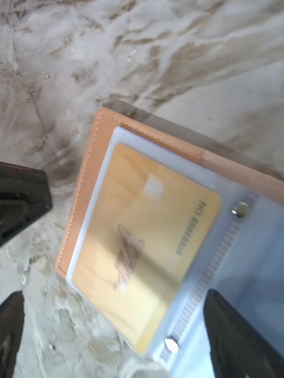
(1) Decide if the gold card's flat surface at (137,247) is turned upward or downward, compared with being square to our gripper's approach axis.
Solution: up
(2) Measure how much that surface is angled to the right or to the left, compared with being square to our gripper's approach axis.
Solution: left by 36°
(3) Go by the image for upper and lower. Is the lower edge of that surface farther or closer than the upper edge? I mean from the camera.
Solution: farther
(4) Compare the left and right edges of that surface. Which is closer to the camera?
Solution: right
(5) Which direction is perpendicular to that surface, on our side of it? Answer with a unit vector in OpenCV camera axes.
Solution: [-0.45, 0.11, -0.89]
